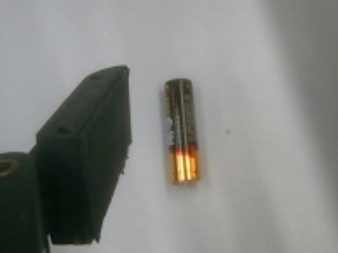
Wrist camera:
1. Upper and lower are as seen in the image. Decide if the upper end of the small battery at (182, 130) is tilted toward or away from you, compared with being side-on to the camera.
away
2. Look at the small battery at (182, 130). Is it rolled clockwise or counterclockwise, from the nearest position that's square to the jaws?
CCW
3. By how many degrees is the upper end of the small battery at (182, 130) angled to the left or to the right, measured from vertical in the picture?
left by 6 degrees
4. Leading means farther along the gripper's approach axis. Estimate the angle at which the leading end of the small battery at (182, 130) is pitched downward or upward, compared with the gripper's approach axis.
up by 52 degrees
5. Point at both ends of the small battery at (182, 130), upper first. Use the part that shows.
(176, 79) and (187, 183)
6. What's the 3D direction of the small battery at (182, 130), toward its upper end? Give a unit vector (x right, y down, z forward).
x=-0.10, y=-0.97, z=0.20
